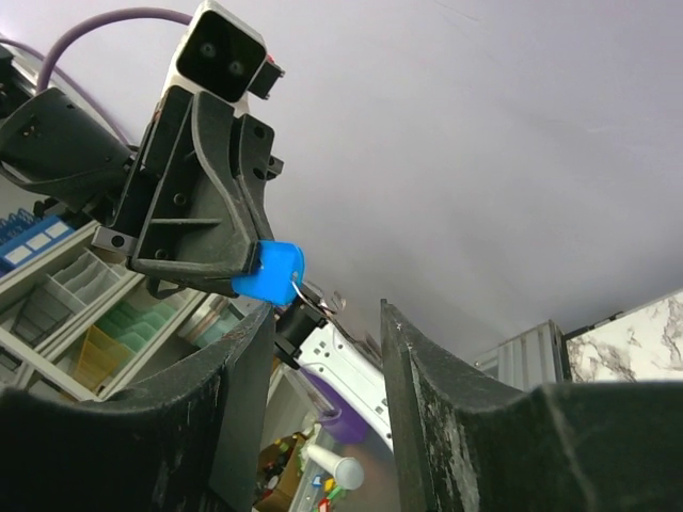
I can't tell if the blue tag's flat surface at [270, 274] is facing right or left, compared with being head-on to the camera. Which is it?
left

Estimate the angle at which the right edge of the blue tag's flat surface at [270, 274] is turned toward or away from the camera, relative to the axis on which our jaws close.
44 degrees toward

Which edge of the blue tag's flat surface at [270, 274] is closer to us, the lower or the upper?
lower

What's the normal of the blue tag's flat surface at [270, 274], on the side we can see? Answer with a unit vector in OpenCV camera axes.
(-0.70, -0.26, -0.67)

